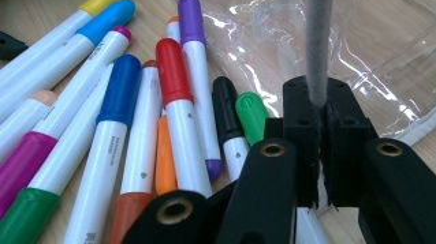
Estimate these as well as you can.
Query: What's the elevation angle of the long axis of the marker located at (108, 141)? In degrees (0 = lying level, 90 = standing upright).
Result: 7 degrees
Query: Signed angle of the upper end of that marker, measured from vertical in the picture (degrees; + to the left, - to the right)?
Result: -14
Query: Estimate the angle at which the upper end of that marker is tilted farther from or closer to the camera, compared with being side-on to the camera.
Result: 18 degrees farther from the camera
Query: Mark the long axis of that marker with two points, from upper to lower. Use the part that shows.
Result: (130, 55) and (82, 242)
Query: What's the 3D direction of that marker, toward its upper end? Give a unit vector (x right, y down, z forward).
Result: (0.05, -0.93, 0.36)
